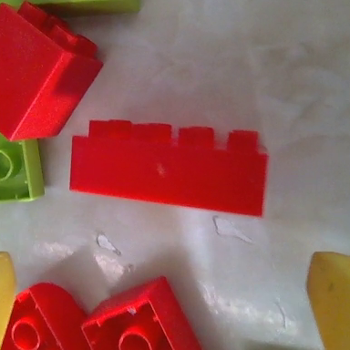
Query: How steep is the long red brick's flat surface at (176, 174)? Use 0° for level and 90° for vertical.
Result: 3 degrees
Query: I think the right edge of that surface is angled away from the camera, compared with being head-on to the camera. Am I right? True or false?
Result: False
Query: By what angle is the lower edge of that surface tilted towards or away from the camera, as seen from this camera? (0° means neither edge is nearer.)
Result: 7 degrees away
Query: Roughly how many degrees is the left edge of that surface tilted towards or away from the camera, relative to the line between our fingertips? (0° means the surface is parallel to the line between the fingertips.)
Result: 14 degrees away
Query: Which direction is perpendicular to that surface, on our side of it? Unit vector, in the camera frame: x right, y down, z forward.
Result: x=-0.20, y=0.12, z=-0.97
